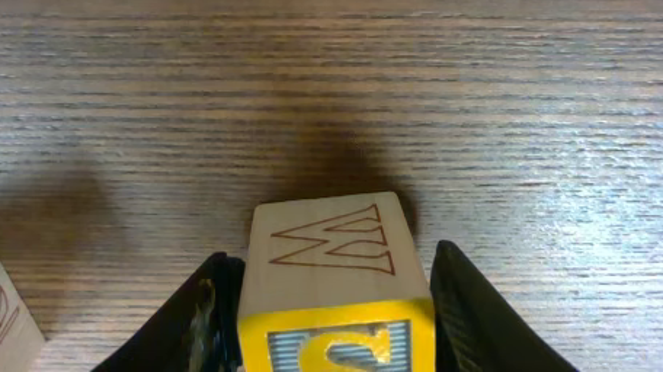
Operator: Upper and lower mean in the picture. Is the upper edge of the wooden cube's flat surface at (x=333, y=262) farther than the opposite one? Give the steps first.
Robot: Normal (right, down, forward): (-0.07, -0.82, -0.57)
Result: Yes
